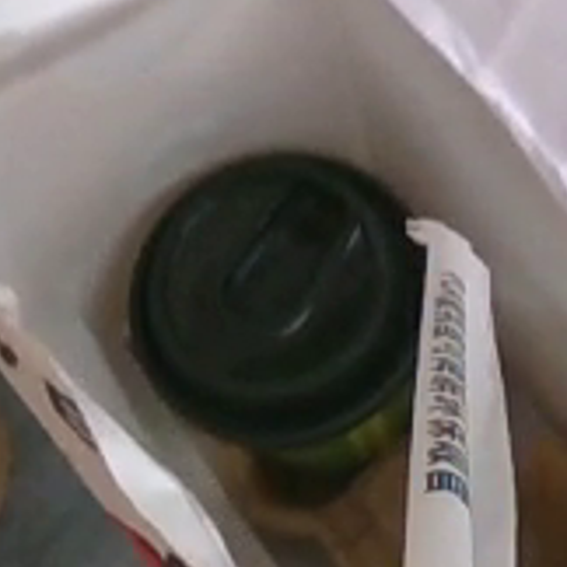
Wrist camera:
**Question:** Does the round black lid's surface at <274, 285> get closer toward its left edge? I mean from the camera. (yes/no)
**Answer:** No.

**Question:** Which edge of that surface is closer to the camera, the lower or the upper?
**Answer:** The lower edge.

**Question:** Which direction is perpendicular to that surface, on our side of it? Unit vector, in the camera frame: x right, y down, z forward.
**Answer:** x=-0.26, y=-0.31, z=-0.91

